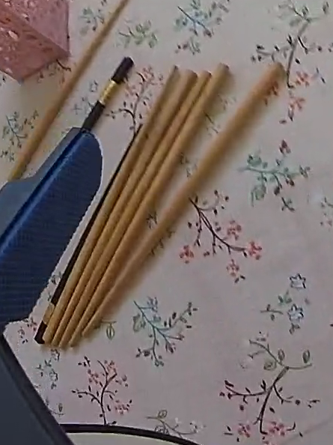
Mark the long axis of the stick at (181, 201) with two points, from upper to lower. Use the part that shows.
(278, 63) and (85, 335)
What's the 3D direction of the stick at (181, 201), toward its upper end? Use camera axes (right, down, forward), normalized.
(0.55, -0.78, -0.28)
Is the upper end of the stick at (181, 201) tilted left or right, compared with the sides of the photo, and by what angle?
Right by 35°.
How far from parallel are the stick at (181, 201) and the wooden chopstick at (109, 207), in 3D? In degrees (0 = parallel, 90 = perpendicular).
9°.
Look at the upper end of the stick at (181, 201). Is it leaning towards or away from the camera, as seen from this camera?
Towards.
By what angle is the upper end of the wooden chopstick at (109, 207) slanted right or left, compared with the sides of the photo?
Right by 27°.
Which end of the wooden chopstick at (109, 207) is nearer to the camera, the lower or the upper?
Upper.
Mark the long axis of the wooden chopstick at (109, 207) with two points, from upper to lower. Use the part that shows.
(180, 70) and (44, 342)
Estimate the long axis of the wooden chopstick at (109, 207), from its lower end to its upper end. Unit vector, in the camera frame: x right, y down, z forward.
(0.45, -0.87, -0.20)
